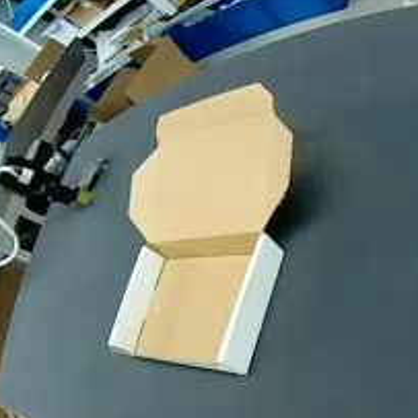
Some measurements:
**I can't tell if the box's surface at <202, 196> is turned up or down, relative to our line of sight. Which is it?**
up

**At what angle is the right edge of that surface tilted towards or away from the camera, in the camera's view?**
47° towards

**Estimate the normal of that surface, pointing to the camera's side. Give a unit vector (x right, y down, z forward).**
x=-0.71, y=-0.17, z=-0.69

